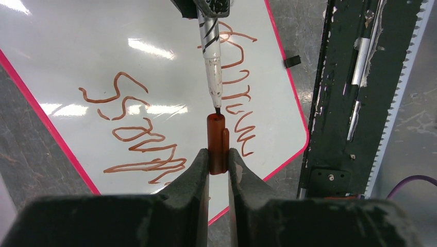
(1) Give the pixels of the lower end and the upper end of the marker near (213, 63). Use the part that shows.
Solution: (218, 112) and (207, 7)
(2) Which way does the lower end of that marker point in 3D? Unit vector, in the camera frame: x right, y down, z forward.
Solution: x=0.09, y=0.86, z=0.49
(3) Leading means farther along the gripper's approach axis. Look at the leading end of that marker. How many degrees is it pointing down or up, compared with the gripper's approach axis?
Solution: up by 69°
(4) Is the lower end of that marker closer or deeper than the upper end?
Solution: deeper
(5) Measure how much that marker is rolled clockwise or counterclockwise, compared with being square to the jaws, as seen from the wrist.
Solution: counterclockwise by 5°
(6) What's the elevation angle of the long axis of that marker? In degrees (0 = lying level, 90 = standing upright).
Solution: 9°
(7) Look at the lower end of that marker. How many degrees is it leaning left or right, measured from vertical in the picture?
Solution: right by 6°
